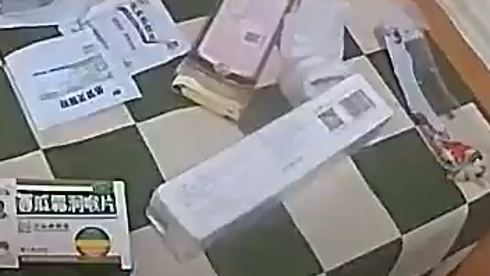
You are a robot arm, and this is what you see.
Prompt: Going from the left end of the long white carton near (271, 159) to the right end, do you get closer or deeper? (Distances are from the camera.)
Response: Deeper

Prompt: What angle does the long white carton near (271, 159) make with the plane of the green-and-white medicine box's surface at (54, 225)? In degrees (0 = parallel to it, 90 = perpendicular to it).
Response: 3 degrees

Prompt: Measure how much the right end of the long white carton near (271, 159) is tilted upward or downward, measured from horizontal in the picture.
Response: 31 degrees upward

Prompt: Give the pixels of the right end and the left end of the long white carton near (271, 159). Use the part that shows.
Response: (384, 90) and (156, 226)

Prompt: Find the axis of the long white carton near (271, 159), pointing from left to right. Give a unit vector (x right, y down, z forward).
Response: [0.72, -0.40, 0.56]

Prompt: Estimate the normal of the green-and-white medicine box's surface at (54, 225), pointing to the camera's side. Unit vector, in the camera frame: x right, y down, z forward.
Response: [0.34, -0.56, -0.76]

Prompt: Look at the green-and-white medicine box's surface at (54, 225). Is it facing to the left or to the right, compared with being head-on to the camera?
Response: To the right

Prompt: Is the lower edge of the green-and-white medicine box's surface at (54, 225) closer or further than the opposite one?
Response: Closer

